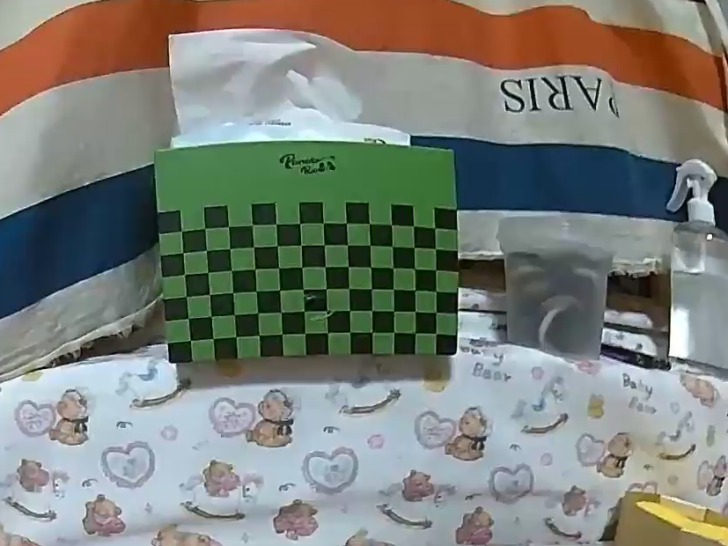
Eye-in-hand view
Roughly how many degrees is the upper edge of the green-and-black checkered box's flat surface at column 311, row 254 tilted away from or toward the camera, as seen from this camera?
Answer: 3° away
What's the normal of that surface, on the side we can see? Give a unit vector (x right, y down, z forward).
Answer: (0.21, -0.01, -0.98)
